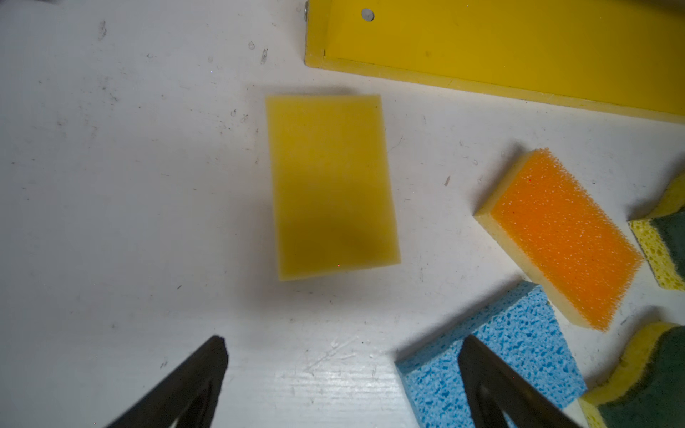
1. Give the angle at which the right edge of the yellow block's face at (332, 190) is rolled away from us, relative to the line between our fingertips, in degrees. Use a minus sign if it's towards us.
10
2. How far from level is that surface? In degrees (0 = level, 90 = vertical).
1°.
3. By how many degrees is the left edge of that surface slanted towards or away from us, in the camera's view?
9° towards.
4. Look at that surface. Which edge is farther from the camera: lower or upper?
Upper.
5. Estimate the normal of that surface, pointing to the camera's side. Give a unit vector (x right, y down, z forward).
[0.20, -0.09, -0.98]
